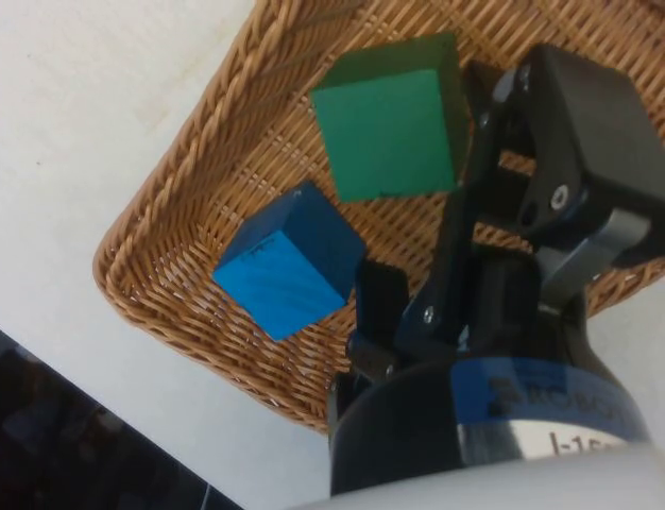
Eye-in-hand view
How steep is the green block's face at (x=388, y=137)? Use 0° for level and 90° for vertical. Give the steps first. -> Normal (right, down, forward): x=-0.33, y=0.57, z=-0.75
Up: x=-0.24, y=0.58, z=-0.78
Result: 5°.
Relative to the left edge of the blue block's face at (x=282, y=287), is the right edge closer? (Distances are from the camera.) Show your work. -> Normal (right, down, forward): x=-0.22, y=0.56, z=-0.80
Result: Yes.
